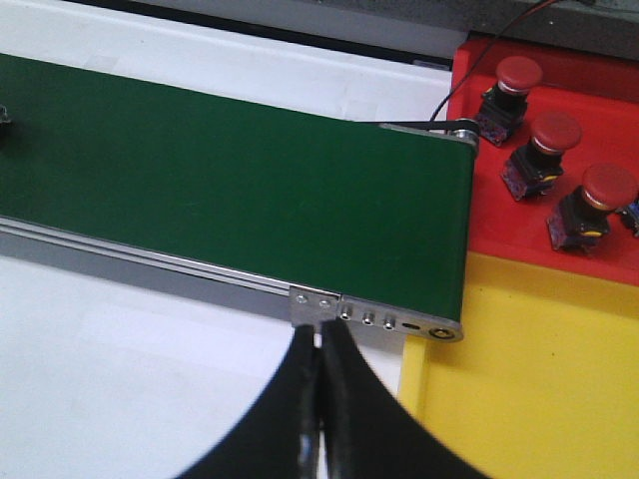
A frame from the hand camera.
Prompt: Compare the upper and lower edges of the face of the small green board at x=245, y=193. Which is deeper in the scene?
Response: The upper edge

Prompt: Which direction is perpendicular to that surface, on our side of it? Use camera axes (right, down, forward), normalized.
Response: [0.03, -0.50, -0.87]

